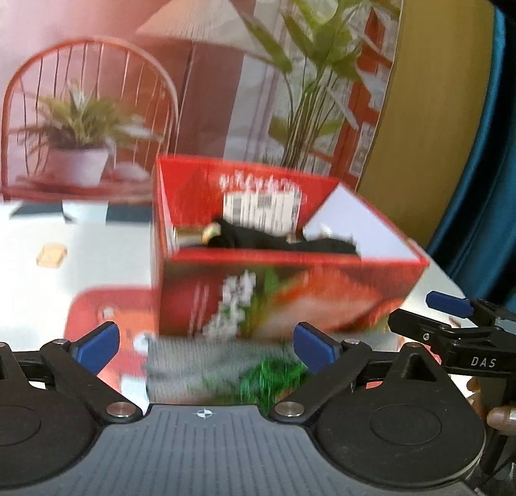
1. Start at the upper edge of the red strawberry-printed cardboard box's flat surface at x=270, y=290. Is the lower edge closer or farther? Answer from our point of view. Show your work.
Normal (right, down, forward): x=0.30, y=0.57, z=-0.77
Result: farther
